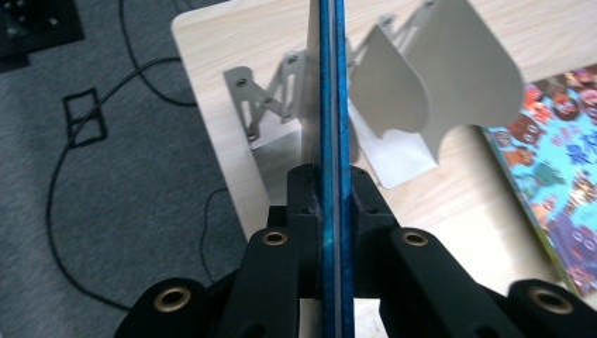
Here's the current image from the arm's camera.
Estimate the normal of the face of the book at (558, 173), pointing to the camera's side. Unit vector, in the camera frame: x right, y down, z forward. x=0.09, y=-0.29, z=-0.95
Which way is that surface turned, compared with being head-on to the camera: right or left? right
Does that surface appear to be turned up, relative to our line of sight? yes
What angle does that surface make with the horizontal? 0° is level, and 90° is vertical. 1°
